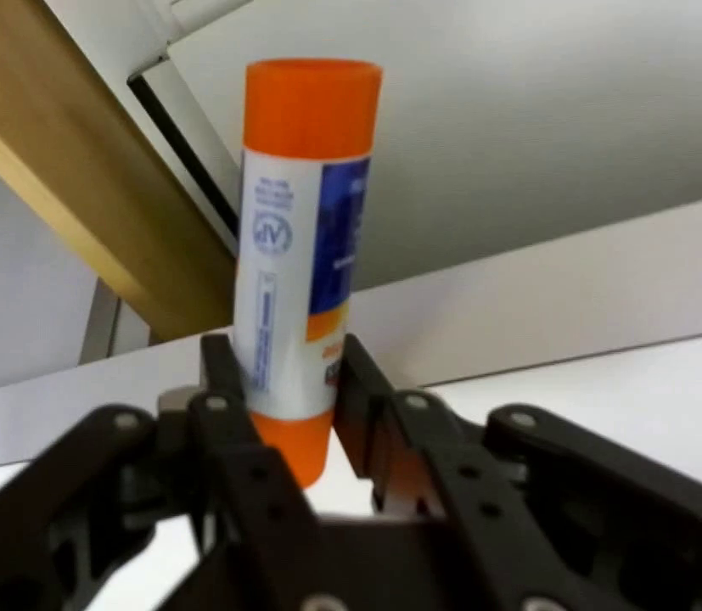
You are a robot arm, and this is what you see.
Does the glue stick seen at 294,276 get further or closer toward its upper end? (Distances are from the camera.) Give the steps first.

Ends: upper 306,59; lower 283,484
Axis, lower to upper (right, down, forward): x=0.09, y=-0.89, z=-0.46
Result: Closer.

